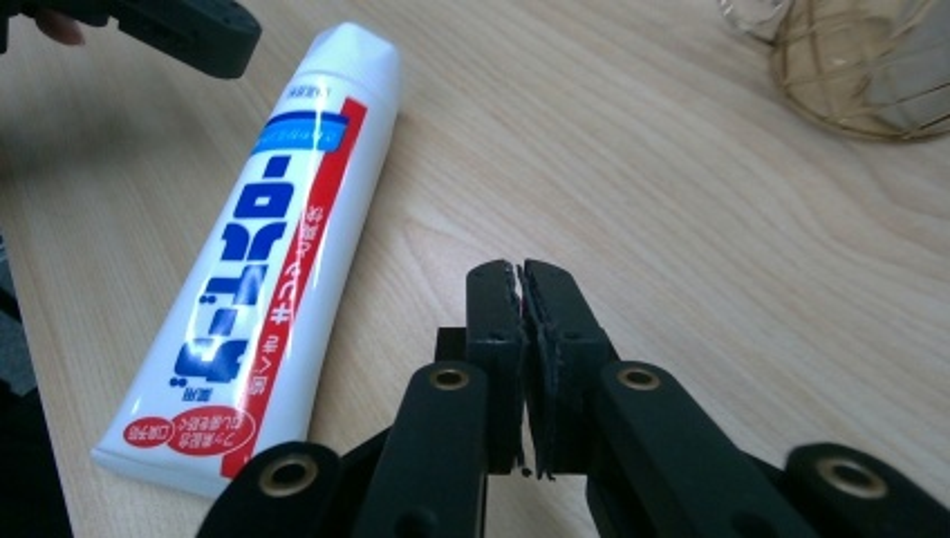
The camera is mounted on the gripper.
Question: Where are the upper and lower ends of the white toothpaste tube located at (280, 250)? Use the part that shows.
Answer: (370, 33) and (182, 490)

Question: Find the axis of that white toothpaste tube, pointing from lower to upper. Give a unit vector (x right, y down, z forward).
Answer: [0.25, -0.92, 0.31]

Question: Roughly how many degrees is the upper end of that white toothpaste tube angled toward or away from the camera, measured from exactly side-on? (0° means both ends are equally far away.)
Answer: away by 16°

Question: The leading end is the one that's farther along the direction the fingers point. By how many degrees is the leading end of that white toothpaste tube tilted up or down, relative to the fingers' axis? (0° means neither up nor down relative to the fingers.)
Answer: up by 54°

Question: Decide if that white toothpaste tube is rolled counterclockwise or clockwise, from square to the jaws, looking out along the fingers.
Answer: clockwise

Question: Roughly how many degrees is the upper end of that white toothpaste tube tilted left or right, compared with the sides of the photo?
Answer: right by 22°

